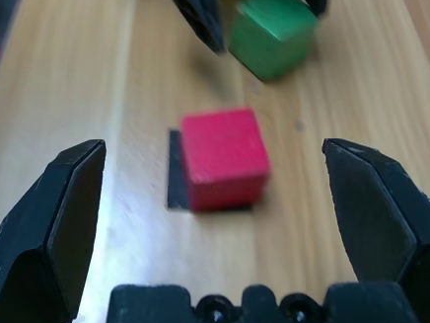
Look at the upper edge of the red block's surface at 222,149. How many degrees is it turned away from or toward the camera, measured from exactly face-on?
Away by 27 degrees.
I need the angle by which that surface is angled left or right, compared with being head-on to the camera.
Right by 7 degrees.
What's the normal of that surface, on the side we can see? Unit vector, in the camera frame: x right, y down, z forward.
x=0.10, y=-0.42, z=-0.90
